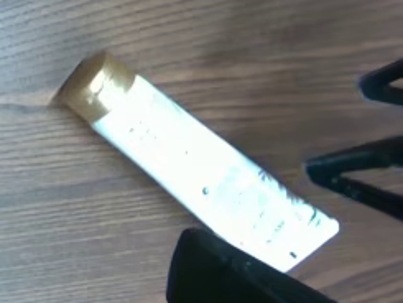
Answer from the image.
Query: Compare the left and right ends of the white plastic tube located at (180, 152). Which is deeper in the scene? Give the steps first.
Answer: Ends: right (304, 260); left (79, 65)
Axis, left to right (right, down, forward): x=0.66, y=0.65, z=0.38
Result: right
